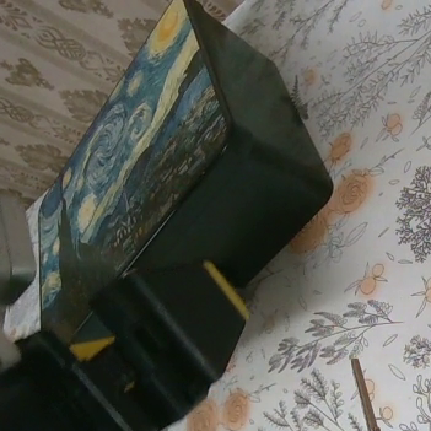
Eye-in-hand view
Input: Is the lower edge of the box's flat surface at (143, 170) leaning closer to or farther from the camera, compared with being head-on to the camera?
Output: Closer to the camera.
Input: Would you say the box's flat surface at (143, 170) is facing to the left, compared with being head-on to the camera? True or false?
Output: True.
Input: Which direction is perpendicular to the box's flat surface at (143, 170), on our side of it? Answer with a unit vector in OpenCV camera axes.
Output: [-0.81, -0.31, -0.49]
